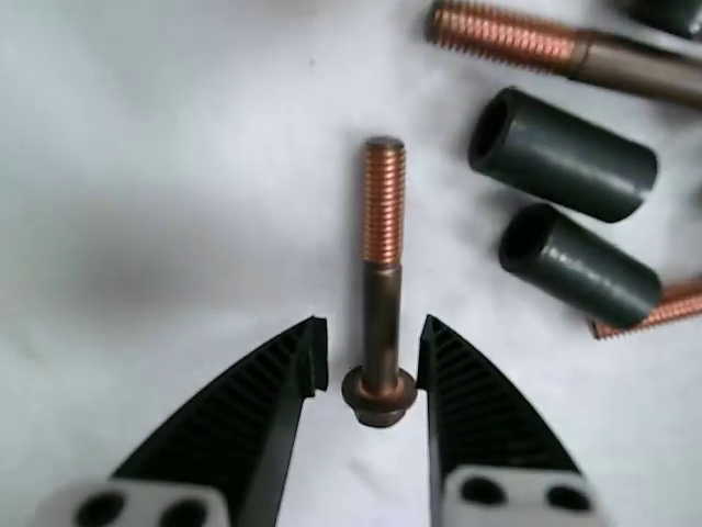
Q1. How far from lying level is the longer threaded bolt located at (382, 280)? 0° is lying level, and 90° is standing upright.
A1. 3°.

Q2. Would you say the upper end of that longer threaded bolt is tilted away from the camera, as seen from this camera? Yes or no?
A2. No.

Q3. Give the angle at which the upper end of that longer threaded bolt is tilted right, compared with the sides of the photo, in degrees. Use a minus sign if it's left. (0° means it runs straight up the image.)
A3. 1

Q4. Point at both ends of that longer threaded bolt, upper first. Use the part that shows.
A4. (385, 137) and (379, 426)

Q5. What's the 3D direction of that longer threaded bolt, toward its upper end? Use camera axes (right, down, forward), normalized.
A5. [-0.01, -0.90, -0.44]

